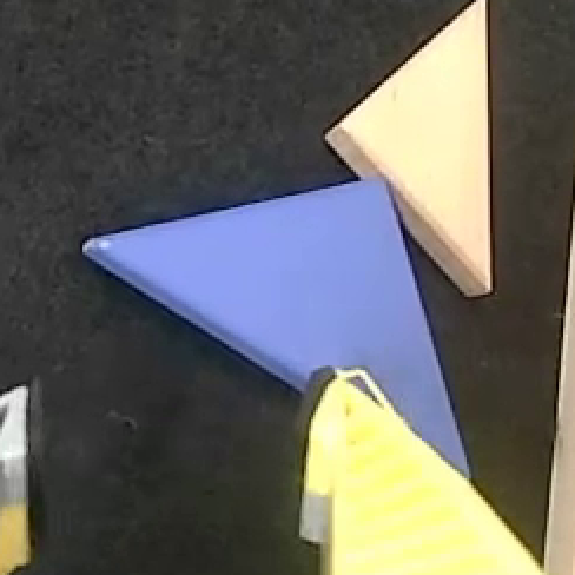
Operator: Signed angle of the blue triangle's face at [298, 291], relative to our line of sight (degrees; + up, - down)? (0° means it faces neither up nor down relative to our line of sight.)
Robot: 8
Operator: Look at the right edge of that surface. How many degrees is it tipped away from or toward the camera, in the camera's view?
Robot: 19° away from the camera
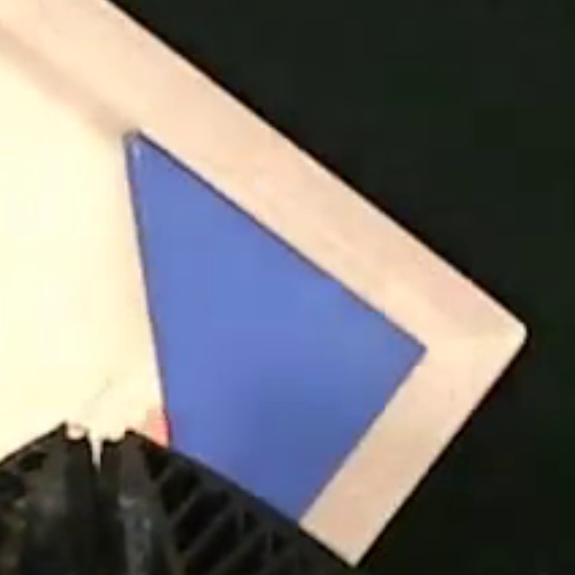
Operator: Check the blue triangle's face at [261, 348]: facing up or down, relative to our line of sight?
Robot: down
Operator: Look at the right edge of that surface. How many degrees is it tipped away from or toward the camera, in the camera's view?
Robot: 8° away from the camera
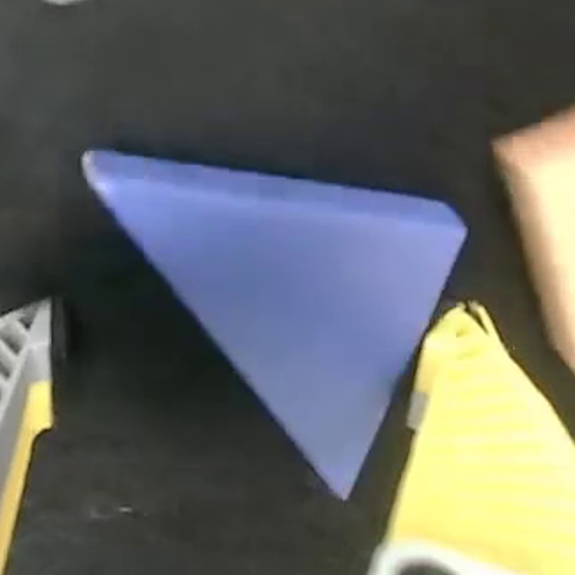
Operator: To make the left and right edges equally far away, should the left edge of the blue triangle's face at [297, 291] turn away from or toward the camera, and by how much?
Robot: turn it 14° away from the camera
